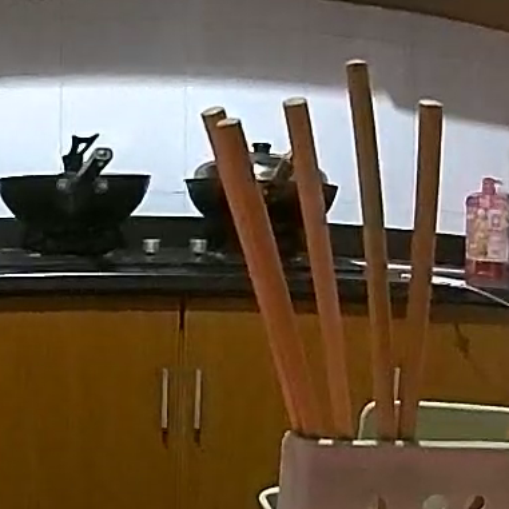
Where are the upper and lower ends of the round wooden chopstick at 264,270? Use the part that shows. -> 217,107 and 306,435
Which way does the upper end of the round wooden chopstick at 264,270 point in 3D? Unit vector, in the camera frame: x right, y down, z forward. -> [-0.23, -0.88, -0.43]
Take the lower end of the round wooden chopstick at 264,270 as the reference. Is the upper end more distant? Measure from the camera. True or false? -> False.
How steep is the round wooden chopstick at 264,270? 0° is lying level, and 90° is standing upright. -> 61°.
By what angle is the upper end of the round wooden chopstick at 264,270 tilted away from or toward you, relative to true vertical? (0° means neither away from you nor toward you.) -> Toward by 24°.
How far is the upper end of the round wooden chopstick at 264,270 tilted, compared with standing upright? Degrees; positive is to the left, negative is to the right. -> 17
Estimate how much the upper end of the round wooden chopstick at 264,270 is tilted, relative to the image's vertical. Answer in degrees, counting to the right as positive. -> -15
